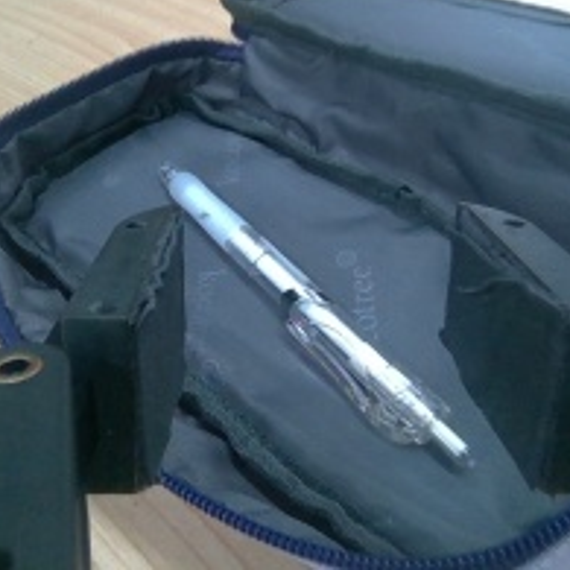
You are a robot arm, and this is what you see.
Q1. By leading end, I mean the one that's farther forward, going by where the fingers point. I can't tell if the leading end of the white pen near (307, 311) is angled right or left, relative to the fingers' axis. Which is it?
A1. Left.

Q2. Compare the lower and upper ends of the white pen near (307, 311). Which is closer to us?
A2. The lower end.

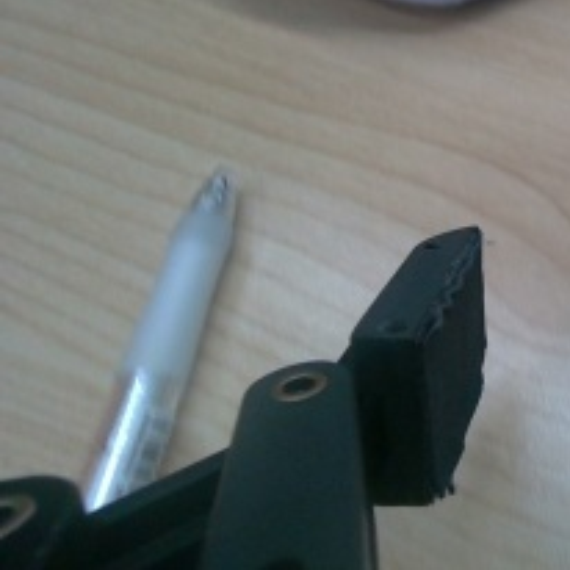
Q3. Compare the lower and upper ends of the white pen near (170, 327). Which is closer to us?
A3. The lower end.

